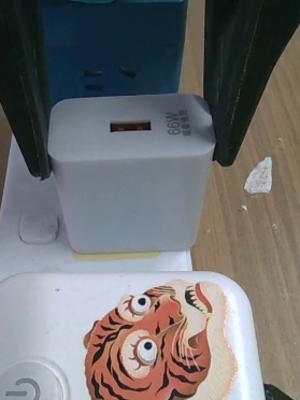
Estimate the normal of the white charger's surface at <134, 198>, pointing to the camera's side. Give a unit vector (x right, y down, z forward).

x=0.05, y=0.74, z=-0.67

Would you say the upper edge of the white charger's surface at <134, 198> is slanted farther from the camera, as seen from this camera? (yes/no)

no

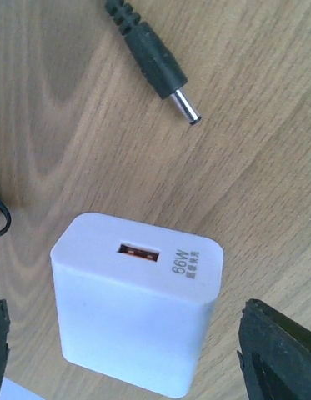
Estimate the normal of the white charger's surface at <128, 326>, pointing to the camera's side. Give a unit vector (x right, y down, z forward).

x=-0.23, y=0.49, z=-0.84

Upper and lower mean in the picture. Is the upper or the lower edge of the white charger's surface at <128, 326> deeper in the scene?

lower

